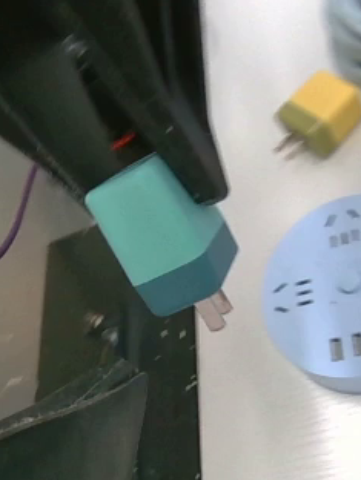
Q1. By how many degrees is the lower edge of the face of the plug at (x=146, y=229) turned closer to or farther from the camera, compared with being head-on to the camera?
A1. Farther by 12°

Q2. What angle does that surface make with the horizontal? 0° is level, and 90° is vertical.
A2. 47°

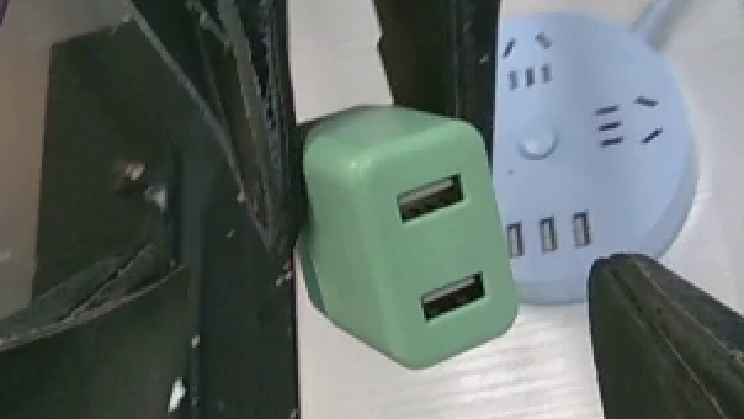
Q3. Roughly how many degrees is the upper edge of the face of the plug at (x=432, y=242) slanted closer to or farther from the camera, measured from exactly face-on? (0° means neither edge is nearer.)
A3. Closer by 12°

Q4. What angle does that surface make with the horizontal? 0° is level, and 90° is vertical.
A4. 51°

